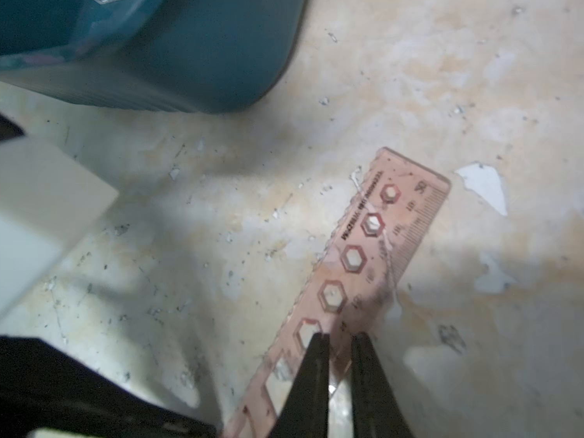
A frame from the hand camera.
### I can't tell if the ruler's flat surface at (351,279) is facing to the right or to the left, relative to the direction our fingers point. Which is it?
To the left

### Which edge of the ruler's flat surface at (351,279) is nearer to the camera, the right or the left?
The right edge

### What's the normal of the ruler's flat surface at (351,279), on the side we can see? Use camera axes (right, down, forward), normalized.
(-0.50, -0.10, -0.86)

